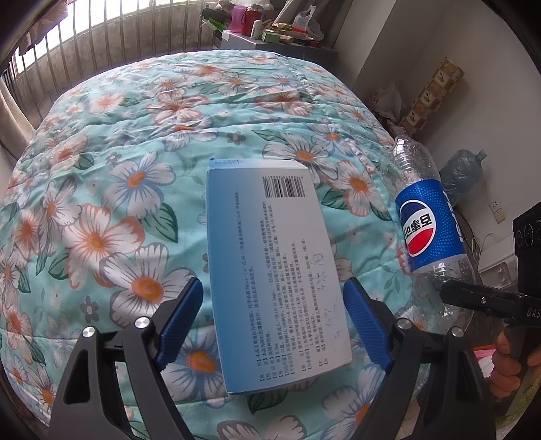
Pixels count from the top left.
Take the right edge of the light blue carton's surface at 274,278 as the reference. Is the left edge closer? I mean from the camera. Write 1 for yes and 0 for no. 1
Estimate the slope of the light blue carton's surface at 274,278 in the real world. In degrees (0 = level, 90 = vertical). 0°.
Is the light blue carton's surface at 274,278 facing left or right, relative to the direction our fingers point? Right.
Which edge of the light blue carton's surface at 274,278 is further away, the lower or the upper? The upper edge.
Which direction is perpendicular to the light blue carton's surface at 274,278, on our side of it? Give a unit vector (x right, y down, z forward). (0.22, -0.45, -0.86)
